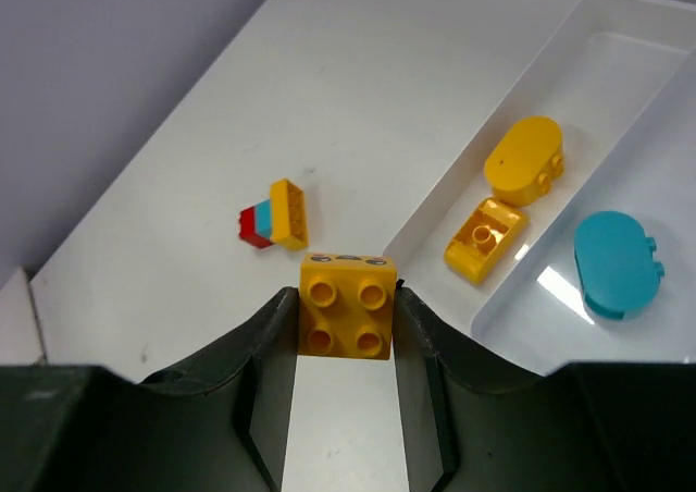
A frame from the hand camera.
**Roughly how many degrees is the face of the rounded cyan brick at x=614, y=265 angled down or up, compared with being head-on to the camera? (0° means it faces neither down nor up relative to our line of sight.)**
16° up

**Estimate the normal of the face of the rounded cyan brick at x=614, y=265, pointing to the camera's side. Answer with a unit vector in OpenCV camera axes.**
x=-0.45, y=-0.31, z=-0.84

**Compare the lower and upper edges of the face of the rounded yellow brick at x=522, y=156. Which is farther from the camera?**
Upper

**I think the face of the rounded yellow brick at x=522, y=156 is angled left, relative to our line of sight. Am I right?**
Yes

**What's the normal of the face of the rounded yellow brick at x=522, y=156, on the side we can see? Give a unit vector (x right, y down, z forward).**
x=-0.47, y=-0.32, z=-0.82

